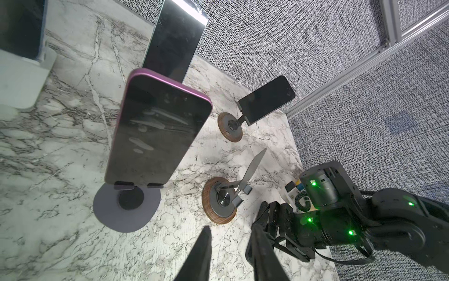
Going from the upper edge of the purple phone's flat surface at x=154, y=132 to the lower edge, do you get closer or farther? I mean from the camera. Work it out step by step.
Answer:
Normal (right, down, forward): (0.28, 0.74, -0.62)
Result: farther
